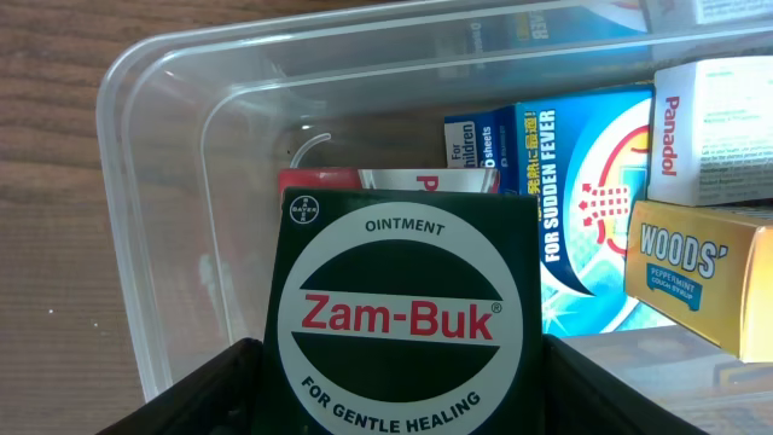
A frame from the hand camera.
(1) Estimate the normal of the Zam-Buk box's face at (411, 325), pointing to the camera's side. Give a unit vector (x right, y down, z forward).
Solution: (-0.07, -0.27, -0.96)
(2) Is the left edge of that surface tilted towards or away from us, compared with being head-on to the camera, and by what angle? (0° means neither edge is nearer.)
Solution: 0 deg.
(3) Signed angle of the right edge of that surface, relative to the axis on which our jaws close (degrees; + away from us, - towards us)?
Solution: -4
